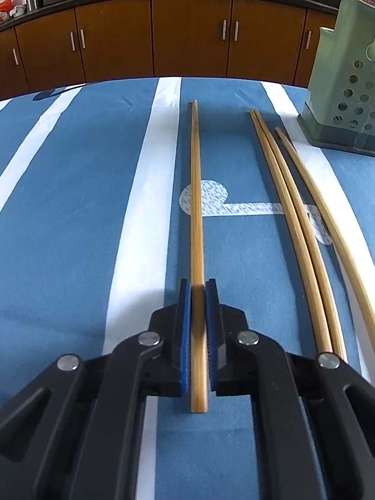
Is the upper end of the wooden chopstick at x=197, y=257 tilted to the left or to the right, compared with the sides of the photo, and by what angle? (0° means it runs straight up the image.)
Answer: To the left by 1 degree.
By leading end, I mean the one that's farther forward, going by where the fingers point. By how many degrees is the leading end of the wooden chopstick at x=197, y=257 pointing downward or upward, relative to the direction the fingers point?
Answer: Upward by 36 degrees.
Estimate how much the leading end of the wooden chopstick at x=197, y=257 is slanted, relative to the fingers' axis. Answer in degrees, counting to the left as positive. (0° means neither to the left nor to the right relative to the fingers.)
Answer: 1
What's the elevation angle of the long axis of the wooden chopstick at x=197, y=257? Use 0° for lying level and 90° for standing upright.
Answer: 1 degree.
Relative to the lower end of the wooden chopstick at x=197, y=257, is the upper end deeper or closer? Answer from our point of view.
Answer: Deeper.
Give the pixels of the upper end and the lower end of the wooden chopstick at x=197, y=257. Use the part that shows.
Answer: x=194, y=100 and x=199, y=413
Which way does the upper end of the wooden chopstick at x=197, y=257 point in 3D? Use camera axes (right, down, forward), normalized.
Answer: [0.01, -0.83, 0.55]
